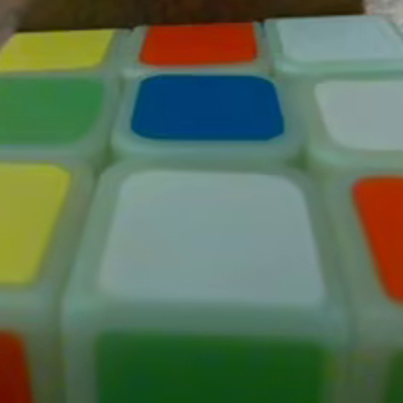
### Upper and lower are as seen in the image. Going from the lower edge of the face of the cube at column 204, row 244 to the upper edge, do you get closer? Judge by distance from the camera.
nope

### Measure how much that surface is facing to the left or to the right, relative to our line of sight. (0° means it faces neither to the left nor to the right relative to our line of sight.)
2° right

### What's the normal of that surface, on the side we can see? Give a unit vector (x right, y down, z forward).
x=0.02, y=-0.78, z=-0.63

